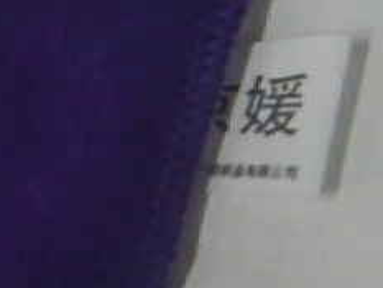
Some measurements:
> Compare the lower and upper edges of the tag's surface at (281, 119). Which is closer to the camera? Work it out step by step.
Normal (right, down, forward): (-0.20, -0.14, -0.97)
Result: the lower edge
